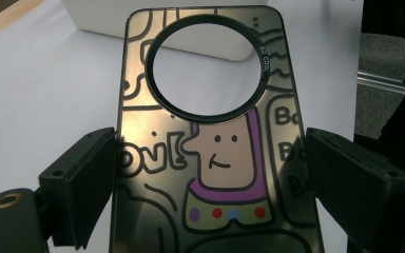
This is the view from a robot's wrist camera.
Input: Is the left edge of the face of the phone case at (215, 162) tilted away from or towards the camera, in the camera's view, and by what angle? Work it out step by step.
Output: Normal (right, down, forward): [0.04, -0.32, -0.95]
Result: 6 deg towards
